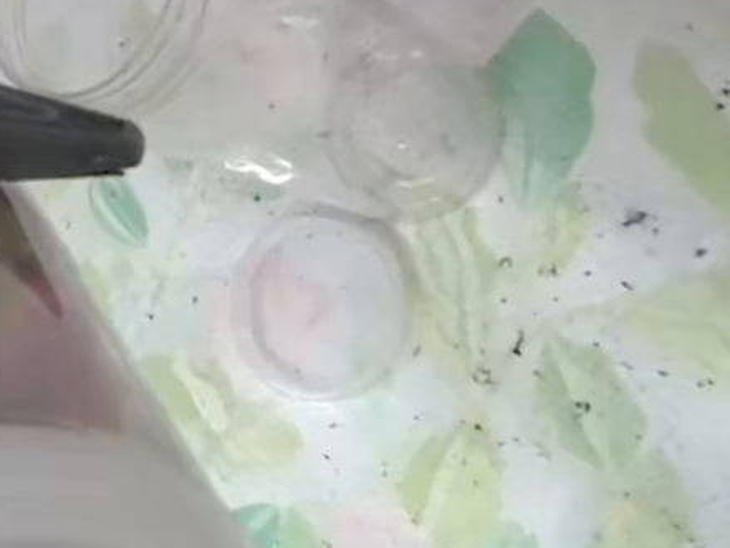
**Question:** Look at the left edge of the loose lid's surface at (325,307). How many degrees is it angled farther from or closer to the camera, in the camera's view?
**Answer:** farther by 24°

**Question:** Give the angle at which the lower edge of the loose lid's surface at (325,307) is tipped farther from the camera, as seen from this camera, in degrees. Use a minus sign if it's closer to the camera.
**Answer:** -2

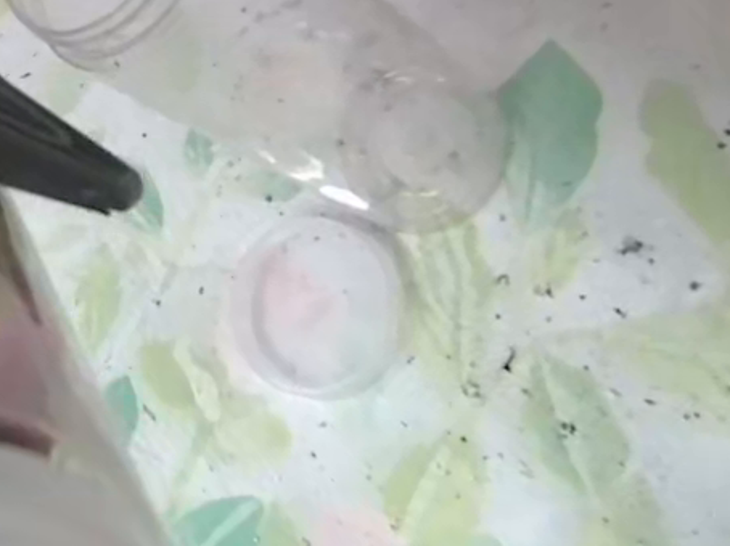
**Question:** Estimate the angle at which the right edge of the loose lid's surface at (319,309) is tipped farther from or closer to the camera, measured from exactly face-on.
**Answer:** closer by 27°

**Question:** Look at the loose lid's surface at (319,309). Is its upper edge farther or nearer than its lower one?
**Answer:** farther

